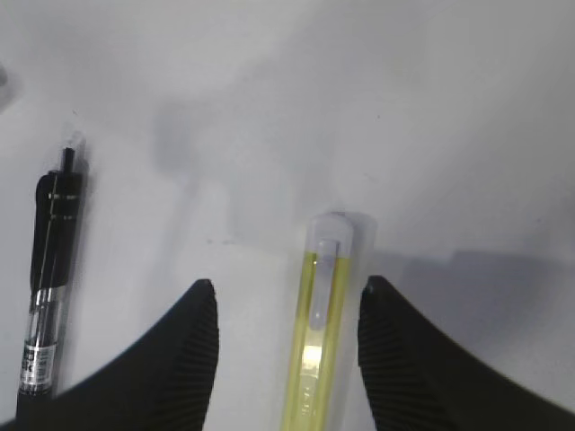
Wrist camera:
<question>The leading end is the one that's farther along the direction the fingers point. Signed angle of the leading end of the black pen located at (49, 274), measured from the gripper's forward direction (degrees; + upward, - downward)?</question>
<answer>71</answer>
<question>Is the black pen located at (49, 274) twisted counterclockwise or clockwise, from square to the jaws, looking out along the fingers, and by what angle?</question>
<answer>10° clockwise</answer>
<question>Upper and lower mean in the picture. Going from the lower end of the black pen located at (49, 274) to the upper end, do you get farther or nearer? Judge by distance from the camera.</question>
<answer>nearer</answer>
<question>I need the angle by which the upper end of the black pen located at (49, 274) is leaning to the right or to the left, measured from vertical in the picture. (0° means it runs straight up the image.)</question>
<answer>7° to the right</answer>
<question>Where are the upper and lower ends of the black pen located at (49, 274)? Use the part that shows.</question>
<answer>(64, 147) and (33, 413)</answer>
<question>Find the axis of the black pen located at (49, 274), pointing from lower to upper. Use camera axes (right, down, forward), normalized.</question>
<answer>[0.16, -0.98, -0.12]</answer>
